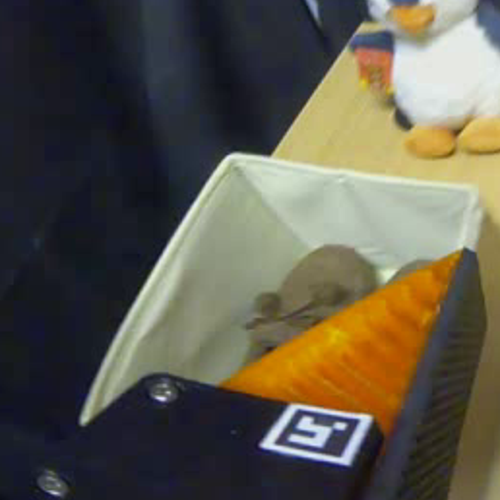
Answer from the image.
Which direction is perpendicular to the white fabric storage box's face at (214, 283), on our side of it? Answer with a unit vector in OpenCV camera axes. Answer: [0.71, 0.21, -0.67]
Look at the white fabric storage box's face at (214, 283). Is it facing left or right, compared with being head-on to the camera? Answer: Right
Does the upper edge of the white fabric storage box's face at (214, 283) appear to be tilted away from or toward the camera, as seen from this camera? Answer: Toward the camera
